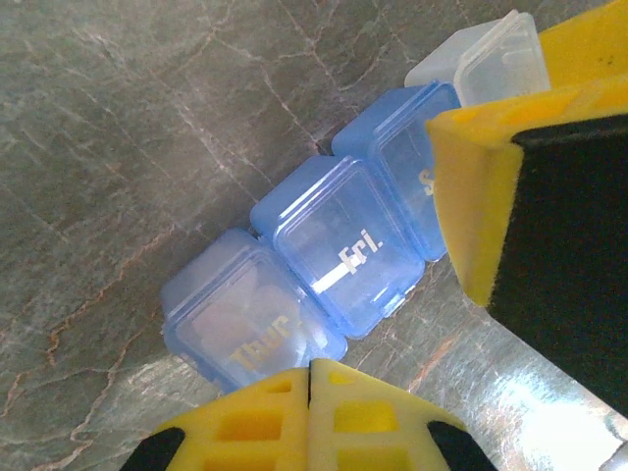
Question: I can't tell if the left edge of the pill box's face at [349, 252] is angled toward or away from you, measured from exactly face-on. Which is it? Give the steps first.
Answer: Normal (right, down, forward): x=0.47, y=0.27, z=-0.84
Result: Toward me

